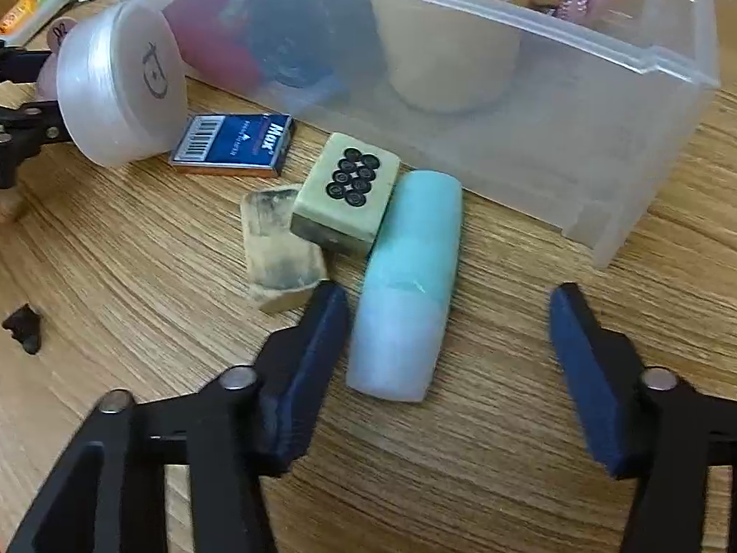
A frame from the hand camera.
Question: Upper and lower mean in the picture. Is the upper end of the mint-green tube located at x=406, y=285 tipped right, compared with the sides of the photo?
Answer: Yep.

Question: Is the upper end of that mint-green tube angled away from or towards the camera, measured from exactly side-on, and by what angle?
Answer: Away from the camera by 21 degrees.

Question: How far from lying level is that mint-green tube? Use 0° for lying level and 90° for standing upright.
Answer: 3 degrees.

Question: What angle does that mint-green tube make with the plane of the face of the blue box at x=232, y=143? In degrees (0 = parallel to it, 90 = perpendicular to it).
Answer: 3 degrees.

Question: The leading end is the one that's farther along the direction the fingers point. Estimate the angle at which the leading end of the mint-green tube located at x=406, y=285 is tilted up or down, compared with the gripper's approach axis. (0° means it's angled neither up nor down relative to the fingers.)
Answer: Up by 42 degrees.

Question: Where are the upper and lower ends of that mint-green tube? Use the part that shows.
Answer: x=427, y=170 and x=385, y=400

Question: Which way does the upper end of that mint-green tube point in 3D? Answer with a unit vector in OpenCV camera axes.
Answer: [0.21, -0.92, 0.33]

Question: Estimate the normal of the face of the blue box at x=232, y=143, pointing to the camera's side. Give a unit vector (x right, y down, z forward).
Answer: [-0.12, -0.40, -0.91]

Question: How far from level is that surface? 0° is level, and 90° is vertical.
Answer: 1 degree.

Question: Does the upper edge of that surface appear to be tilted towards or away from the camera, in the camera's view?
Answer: Away from the camera.

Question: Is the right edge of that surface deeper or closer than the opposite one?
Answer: Closer.

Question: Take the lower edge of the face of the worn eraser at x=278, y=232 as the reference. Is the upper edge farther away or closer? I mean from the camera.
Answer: Farther away.

